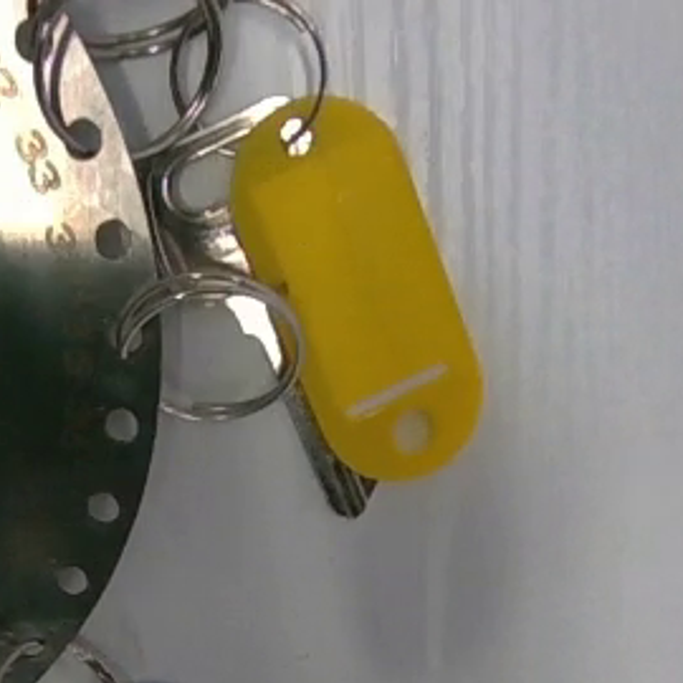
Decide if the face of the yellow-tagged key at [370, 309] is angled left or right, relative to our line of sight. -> Right.
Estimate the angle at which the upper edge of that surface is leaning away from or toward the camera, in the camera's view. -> 5 deg toward the camera.
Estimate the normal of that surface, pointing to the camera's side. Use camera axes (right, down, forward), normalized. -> x=0.19, y=0.12, z=-0.98
